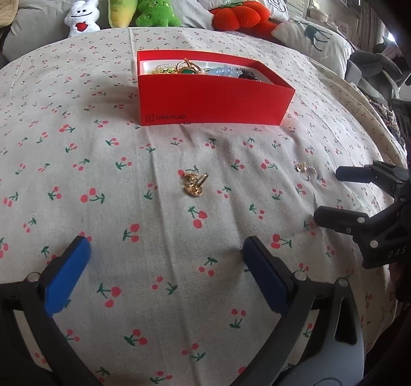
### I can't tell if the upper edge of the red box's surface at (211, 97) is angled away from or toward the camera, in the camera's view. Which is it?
toward

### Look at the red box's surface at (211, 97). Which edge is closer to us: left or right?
left

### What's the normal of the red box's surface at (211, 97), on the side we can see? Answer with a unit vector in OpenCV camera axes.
x=0.25, y=0.84, z=-0.49

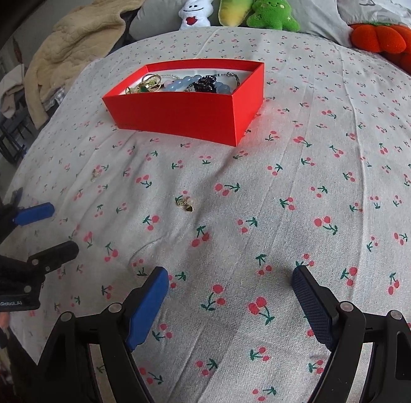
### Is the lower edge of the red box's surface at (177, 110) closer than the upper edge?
no

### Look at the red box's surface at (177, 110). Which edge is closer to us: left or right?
right

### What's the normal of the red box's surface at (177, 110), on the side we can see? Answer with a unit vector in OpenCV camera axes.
x=-0.44, y=0.80, z=-0.41

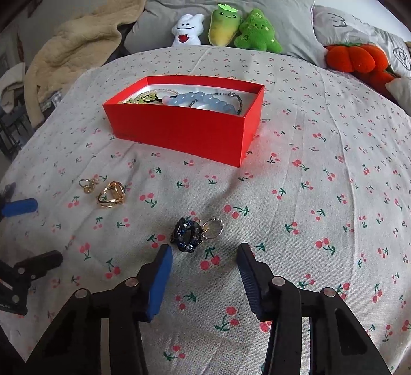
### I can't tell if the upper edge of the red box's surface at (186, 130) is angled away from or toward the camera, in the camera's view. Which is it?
toward

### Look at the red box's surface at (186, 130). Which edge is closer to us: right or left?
right

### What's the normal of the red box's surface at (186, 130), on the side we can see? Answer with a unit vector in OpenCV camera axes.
x=-0.42, y=0.72, z=-0.56

